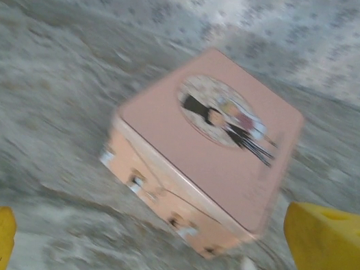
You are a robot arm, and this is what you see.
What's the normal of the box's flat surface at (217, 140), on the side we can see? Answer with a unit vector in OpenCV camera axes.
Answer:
(0.44, -0.57, -0.69)
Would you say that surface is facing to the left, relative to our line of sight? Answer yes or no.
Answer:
No.
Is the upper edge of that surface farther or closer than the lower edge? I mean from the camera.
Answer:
Farther.
